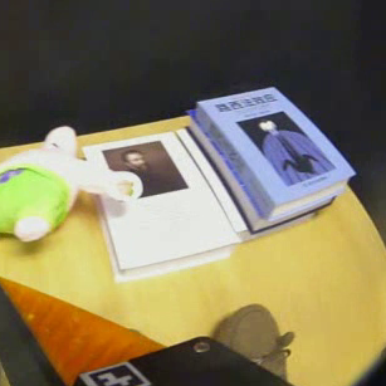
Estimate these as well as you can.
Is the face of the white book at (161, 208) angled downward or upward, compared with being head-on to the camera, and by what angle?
42 deg up

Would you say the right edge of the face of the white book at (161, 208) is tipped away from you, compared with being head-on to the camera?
Yes

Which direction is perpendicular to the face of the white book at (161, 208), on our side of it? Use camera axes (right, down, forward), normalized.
[0.17, -0.69, -0.71]

